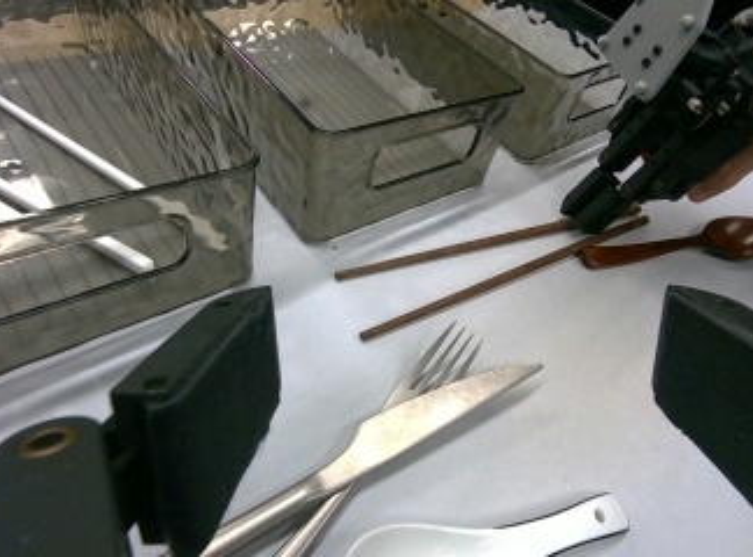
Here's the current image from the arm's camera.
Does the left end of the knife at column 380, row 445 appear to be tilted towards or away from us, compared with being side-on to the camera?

towards us

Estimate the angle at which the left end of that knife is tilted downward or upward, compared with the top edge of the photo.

downward by 31 deg

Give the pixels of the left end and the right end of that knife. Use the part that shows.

column 202, row 553 and column 531, row 352

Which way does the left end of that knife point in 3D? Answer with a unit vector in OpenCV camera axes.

x=-0.84, y=0.36, z=-0.41

